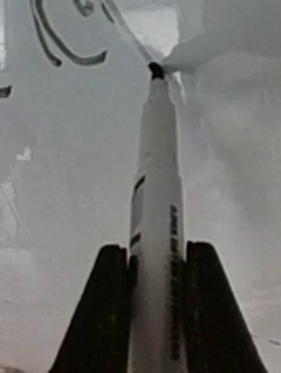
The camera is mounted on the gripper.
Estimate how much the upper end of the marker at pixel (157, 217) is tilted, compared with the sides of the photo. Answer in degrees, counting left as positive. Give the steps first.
Ends: upper (160, 63); lower (154, 372)
Result: -1
